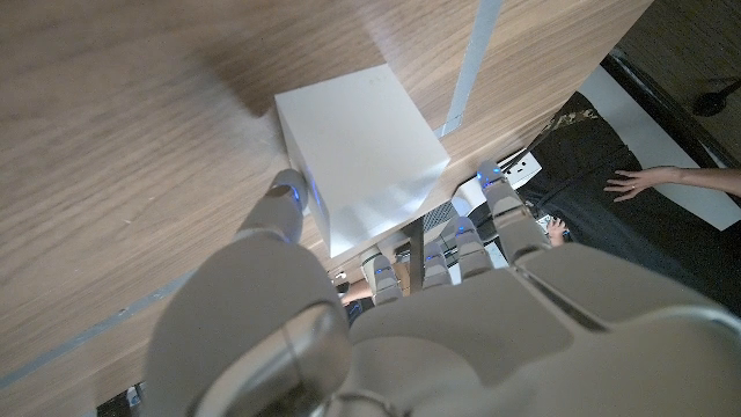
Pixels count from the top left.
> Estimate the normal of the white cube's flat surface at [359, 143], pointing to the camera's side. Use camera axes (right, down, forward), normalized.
x=0.10, y=-0.44, z=-0.89
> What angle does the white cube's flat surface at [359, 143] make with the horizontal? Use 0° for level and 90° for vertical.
89 deg.
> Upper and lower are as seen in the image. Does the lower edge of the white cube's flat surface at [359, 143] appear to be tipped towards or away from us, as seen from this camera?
Towards.
